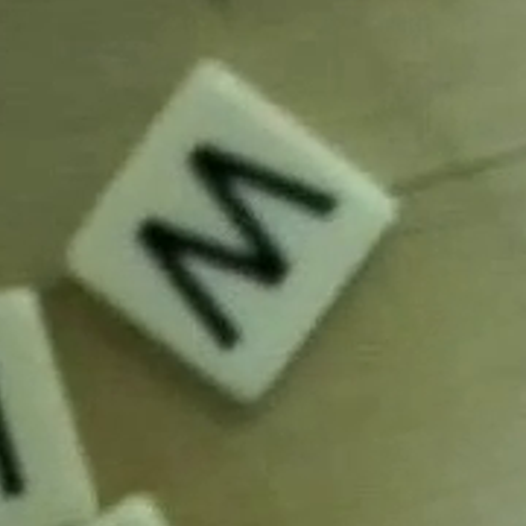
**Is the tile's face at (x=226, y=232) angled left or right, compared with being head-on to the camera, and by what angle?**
4° left

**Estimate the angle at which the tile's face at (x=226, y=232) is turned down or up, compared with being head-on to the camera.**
1° up

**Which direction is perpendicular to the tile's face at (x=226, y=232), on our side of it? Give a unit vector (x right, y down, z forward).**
x=-0.05, y=0.00, z=-1.00

